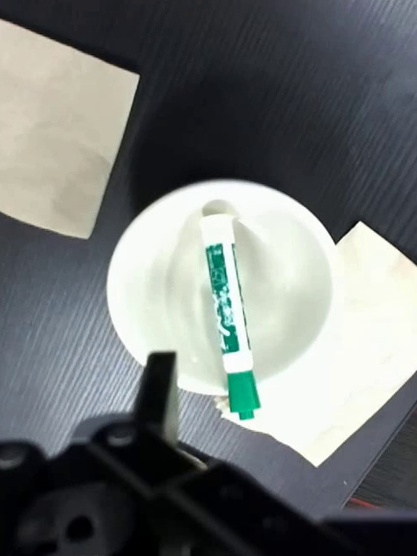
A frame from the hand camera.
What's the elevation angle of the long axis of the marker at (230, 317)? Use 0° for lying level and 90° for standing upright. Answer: 15 degrees
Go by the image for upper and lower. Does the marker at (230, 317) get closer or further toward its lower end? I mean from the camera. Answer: further
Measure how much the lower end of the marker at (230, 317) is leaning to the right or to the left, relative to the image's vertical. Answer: 9 degrees right
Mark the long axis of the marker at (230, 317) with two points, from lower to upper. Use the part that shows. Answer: (246, 420) and (214, 215)
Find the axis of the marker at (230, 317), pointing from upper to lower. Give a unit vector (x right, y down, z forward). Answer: [0.16, 0.97, 0.17]
